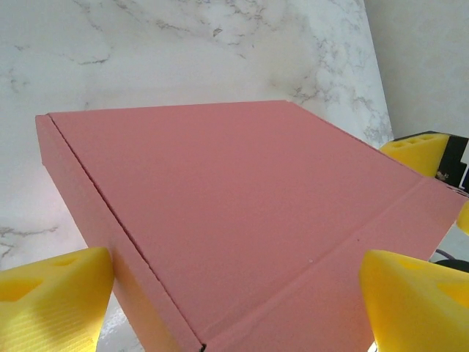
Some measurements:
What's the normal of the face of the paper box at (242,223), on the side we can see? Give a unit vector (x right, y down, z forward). (0.26, -0.79, -0.55)
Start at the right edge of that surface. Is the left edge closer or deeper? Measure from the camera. Closer.
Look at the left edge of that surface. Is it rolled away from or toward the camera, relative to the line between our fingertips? Toward the camera.
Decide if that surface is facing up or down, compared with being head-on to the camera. Up.
